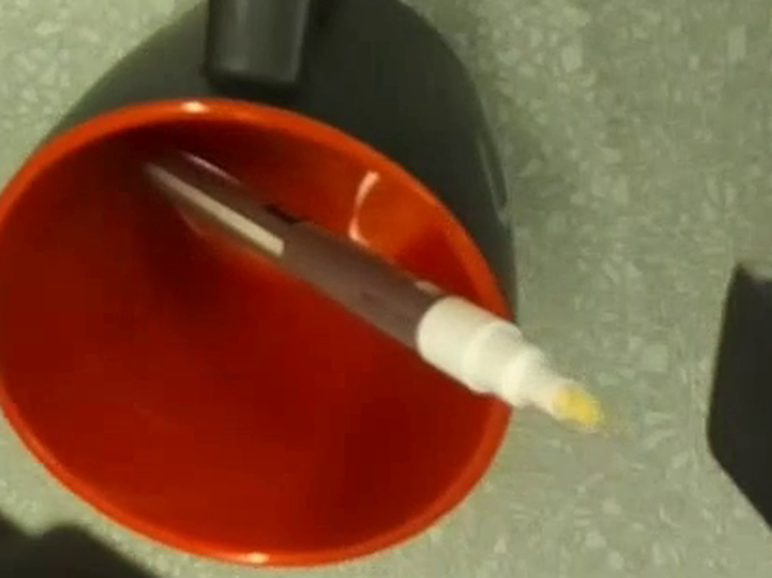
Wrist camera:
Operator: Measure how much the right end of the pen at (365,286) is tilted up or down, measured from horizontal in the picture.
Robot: 30° down
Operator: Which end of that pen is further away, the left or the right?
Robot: the left end
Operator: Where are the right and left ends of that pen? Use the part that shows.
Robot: (601,421) and (148,161)
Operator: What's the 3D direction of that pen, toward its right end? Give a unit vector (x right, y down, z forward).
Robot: x=0.61, y=0.35, z=-0.71
